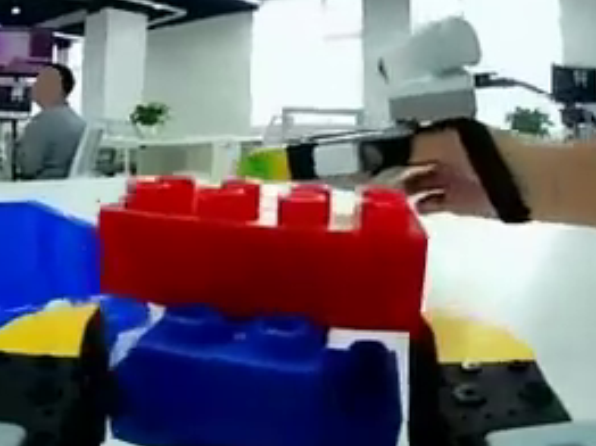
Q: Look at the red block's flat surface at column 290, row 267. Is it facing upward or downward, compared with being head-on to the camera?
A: downward
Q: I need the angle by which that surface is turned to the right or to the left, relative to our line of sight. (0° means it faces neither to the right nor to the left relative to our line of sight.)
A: 10 deg to the left
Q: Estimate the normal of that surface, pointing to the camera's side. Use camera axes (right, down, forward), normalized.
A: x=-0.14, y=0.21, z=-0.97
